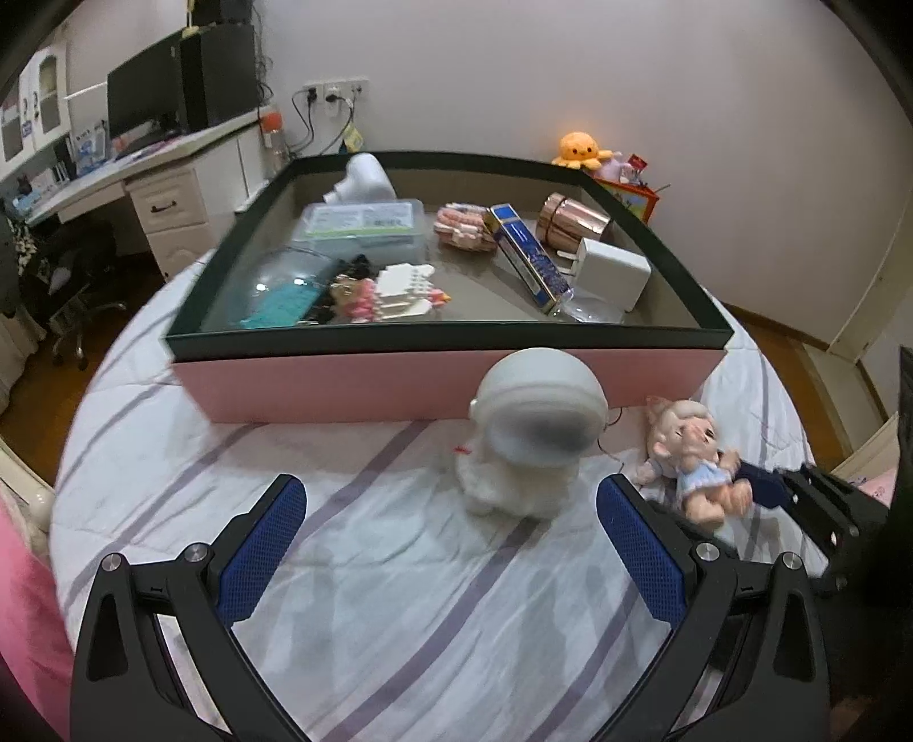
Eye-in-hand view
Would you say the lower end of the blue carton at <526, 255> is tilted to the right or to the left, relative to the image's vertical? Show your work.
Ends: lower <559, 306>; upper <491, 206>
Result: right
